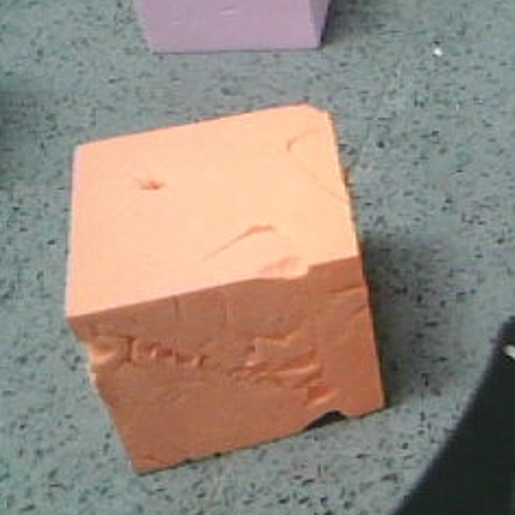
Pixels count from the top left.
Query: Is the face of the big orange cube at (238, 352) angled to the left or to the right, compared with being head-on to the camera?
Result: to the right
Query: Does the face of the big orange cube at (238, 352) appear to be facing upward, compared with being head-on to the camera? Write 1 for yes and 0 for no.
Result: 0
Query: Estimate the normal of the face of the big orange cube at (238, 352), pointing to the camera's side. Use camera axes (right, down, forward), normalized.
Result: [0.11, 0.69, -0.72]
